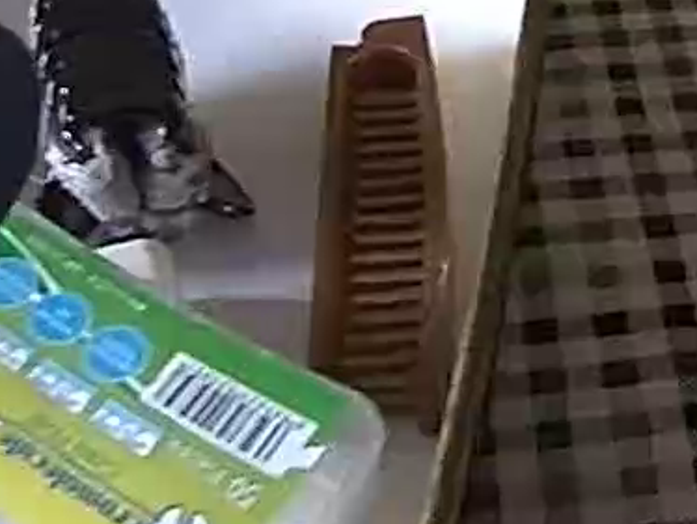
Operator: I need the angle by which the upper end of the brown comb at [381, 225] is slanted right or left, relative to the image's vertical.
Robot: 1° left
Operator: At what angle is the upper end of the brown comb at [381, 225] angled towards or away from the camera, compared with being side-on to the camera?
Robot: 38° away
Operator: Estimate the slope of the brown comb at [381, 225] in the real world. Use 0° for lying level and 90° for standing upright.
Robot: 1°
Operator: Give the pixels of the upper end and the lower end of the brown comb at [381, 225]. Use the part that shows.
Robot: [380, 17] and [384, 431]
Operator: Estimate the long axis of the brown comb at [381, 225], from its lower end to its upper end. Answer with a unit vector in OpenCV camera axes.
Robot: [0.02, -0.82, 0.57]
